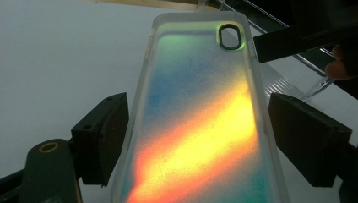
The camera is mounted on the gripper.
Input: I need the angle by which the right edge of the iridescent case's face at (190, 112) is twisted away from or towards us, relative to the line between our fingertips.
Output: 3° towards
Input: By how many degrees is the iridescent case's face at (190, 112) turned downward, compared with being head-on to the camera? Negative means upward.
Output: -24
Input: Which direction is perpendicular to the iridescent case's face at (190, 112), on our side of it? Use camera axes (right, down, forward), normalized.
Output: (-0.05, -0.46, -0.89)
